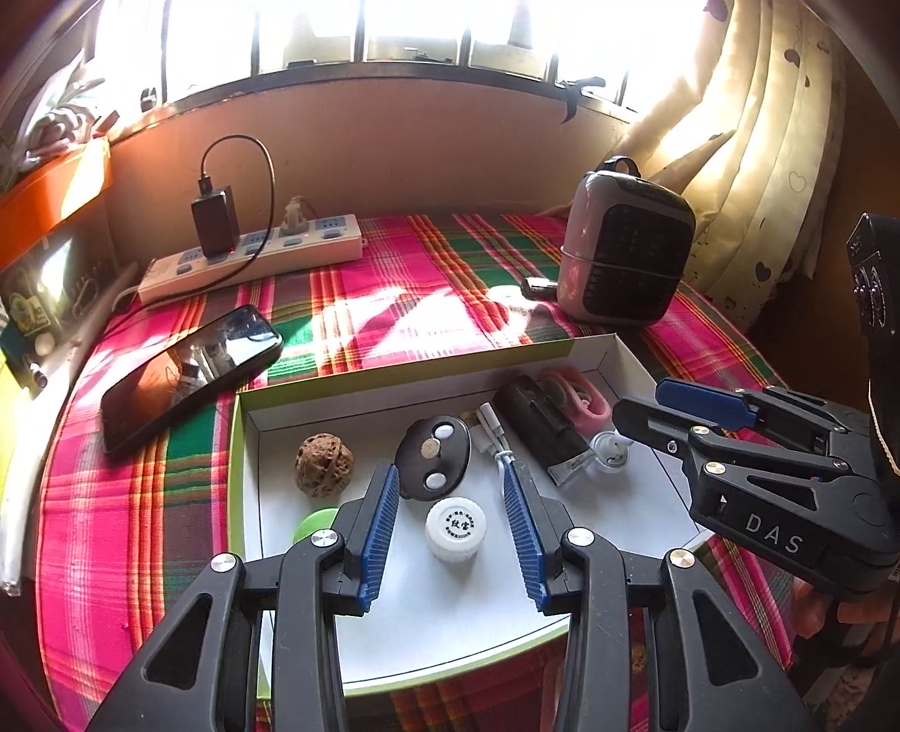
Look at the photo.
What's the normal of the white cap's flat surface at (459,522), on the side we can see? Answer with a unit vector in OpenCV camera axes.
[0.09, -0.71, -0.70]
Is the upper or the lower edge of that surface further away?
The upper edge
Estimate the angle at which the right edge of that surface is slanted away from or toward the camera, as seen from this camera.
Away from the camera by 7°
